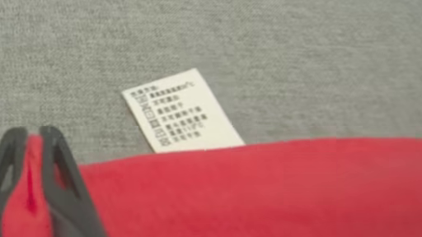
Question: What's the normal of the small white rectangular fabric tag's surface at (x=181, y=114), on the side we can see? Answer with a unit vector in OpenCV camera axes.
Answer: [0.38, -0.61, -0.69]

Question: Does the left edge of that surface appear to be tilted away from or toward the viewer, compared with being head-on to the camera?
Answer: Toward.

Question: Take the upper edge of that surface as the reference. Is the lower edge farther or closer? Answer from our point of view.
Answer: Closer.

